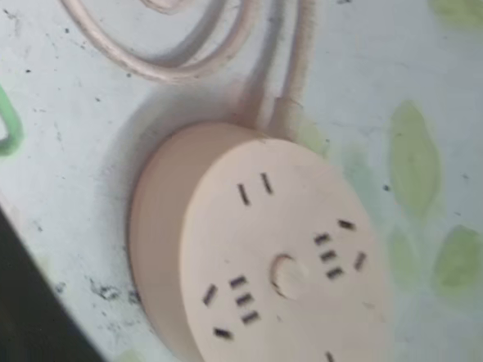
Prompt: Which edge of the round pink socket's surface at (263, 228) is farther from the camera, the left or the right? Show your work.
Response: Normal (right, down, forward): x=0.70, y=0.16, z=-0.69
Result: the right edge

